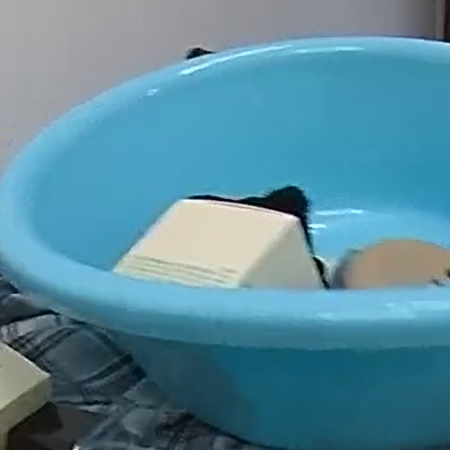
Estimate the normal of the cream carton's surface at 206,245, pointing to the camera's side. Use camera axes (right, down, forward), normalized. x=-0.34, y=-0.74, z=-0.58
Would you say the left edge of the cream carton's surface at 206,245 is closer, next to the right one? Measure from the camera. no
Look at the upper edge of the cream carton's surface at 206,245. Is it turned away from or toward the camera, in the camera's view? away
